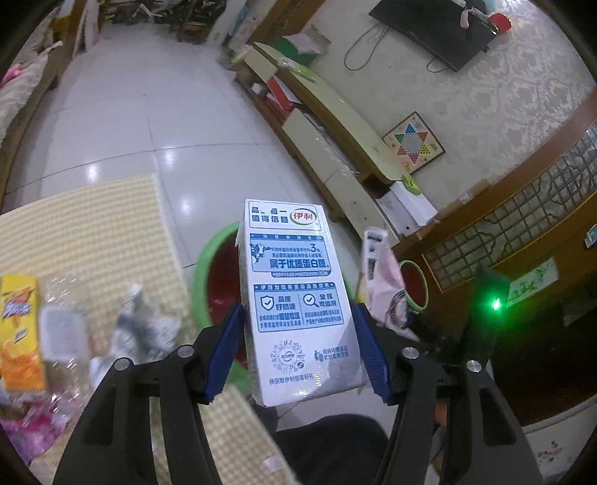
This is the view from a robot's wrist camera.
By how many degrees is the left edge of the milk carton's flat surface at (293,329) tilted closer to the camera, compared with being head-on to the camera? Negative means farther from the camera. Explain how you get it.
Normal (right, down, forward): [0.25, -0.37, -0.89]
Result: 13
